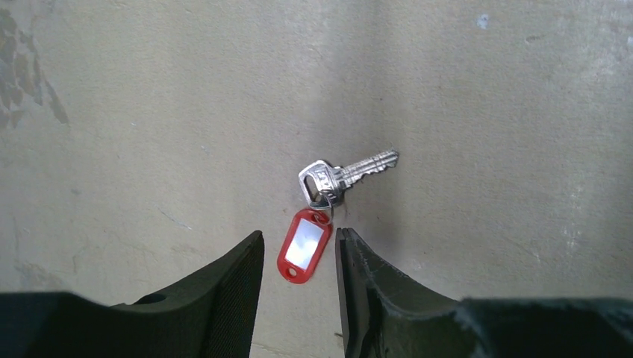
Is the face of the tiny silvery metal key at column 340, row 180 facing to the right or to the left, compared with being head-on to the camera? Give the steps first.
Normal (right, down, forward): x=-0.40, y=0.19, z=-0.90
Result: Left.
